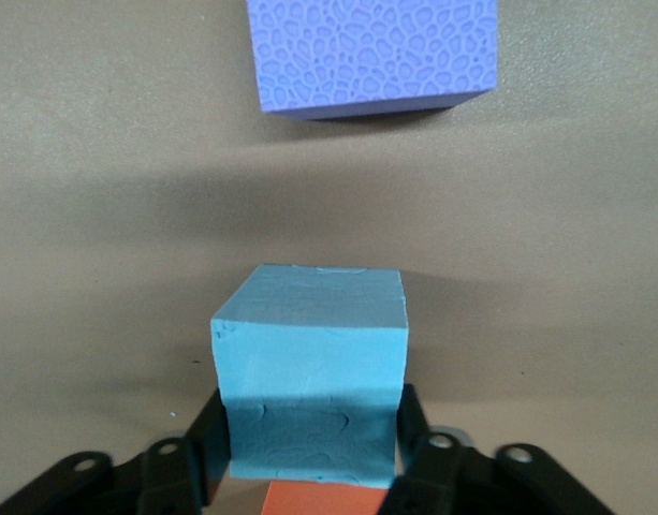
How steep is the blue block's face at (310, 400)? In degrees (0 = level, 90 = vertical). 4 degrees
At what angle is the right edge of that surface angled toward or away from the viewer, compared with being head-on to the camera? 9 degrees toward the viewer
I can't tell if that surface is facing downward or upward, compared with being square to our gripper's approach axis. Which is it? Downward
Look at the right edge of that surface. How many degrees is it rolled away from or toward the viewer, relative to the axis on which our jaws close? 4 degrees toward the viewer
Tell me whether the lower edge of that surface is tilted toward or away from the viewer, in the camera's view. Away from the viewer
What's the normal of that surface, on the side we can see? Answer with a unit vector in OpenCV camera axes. x=-0.08, y=0.33, z=-0.94
